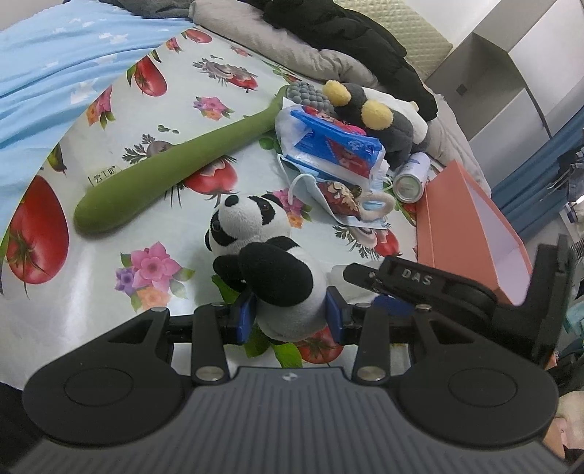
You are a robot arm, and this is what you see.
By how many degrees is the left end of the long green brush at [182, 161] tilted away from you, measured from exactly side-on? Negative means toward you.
-49

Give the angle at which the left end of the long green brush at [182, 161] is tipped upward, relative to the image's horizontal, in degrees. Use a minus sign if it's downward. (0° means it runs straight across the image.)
-28

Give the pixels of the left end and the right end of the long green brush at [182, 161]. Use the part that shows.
[76, 228] and [297, 108]

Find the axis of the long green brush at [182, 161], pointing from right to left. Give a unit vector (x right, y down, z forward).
[-0.41, 0.55, -0.73]

